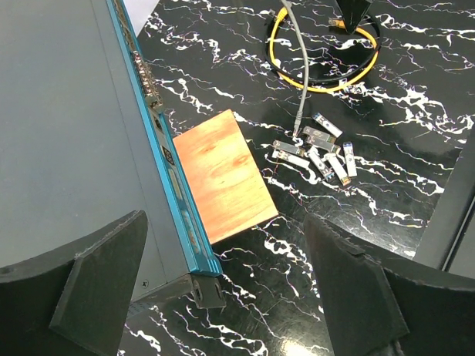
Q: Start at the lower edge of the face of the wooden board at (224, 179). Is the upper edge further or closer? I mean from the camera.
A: Further
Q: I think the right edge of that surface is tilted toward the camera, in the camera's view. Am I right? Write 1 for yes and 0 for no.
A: 1
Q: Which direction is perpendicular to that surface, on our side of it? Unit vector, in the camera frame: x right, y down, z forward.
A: (-0.26, -0.28, -0.92)
